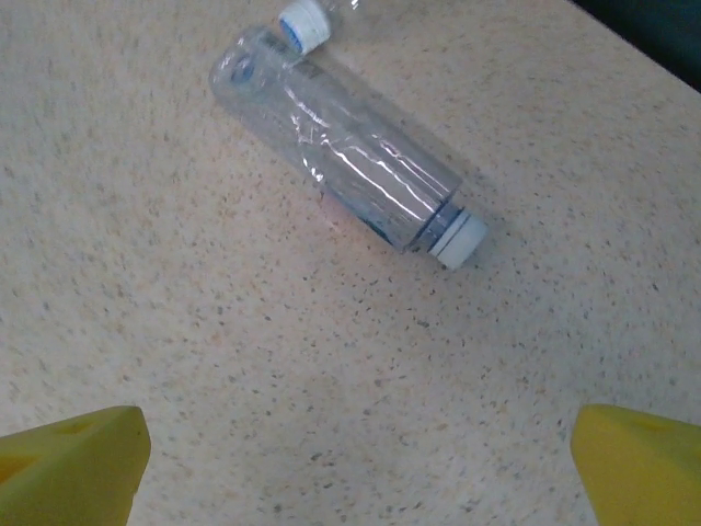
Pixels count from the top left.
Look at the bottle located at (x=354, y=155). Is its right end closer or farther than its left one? Closer
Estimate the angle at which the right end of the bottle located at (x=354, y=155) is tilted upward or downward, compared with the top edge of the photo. 40° downward
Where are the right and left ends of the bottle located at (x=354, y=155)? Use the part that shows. (x=471, y=252) and (x=225, y=48)
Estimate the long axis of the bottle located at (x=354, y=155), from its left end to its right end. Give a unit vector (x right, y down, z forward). x=0.75, y=0.65, z=-0.12
